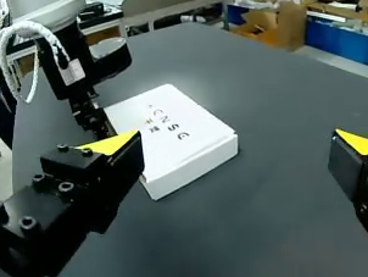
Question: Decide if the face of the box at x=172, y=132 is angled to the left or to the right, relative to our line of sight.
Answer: left

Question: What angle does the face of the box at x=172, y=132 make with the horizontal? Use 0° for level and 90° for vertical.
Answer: 1°

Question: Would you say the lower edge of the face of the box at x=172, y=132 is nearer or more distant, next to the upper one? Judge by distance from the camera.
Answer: nearer

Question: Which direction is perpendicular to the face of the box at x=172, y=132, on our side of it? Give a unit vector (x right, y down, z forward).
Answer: (-0.18, -0.74, -0.65)

